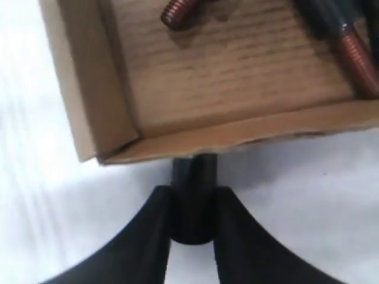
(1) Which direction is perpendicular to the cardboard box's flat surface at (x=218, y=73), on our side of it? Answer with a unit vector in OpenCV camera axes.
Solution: [0.01, 0.13, -0.99]
